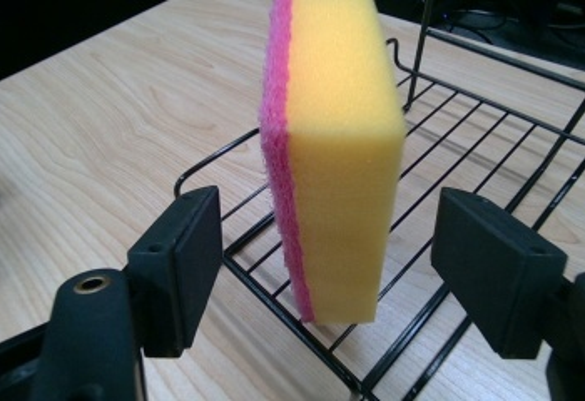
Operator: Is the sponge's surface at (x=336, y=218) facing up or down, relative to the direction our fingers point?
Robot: Down.
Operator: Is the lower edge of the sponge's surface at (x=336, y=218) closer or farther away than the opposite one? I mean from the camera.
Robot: Farther away.
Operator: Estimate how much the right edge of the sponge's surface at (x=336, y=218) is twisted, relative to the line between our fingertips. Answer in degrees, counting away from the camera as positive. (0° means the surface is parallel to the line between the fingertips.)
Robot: -3
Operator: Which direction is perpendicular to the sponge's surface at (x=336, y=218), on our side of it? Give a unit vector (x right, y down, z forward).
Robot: [-0.07, 0.79, -0.61]
